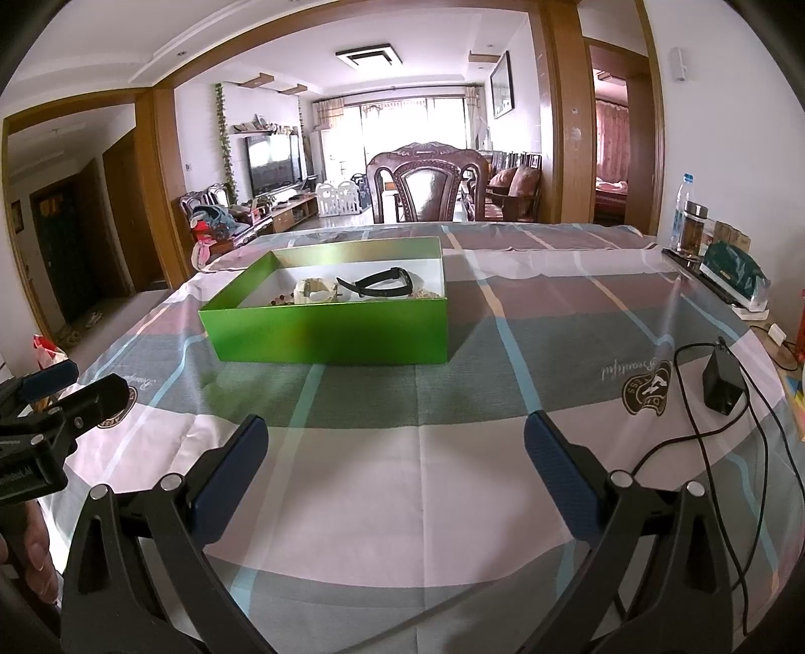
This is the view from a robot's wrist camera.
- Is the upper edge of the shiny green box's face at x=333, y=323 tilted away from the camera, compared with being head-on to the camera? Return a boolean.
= False
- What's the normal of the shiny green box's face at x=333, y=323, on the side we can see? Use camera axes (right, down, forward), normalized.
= (-0.07, 0.56, -0.83)
